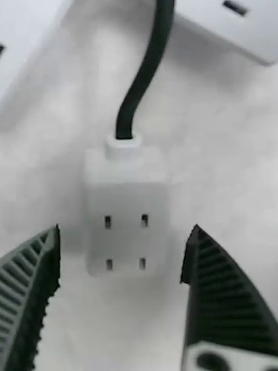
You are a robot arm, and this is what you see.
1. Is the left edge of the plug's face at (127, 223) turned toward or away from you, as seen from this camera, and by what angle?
Toward me by 5°.
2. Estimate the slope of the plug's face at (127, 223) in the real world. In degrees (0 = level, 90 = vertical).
13°.
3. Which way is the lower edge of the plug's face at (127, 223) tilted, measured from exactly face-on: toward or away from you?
Away from me.
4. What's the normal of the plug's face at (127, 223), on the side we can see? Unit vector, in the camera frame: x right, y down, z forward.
x=0.10, y=0.43, z=-0.90
